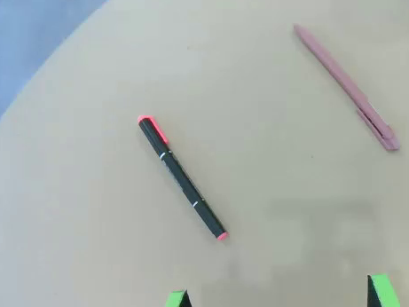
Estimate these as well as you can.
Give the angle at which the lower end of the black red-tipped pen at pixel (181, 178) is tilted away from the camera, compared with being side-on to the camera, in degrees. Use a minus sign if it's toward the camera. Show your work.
Ends: lower (223, 239); upper (141, 116)
Axis, upper to lower (right, down, forward): [0.54, 0.74, -0.40]
Result: -24
